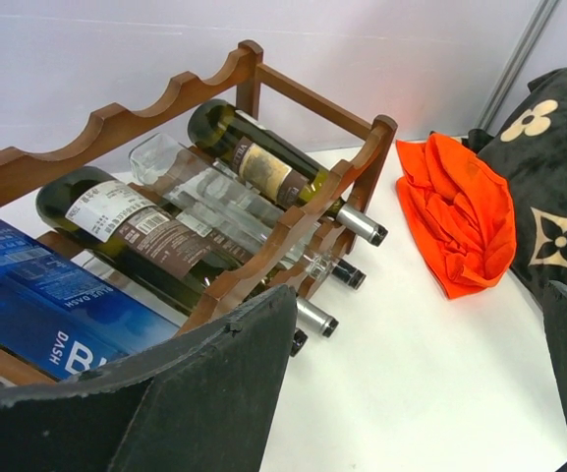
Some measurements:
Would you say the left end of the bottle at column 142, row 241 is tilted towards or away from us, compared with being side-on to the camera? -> Away from us
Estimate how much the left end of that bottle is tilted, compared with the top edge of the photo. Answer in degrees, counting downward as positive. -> -35
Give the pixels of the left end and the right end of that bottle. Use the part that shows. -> column 53, row 179 and column 216, row 293
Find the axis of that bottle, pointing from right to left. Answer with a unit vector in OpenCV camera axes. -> [-0.79, -0.59, 0.20]
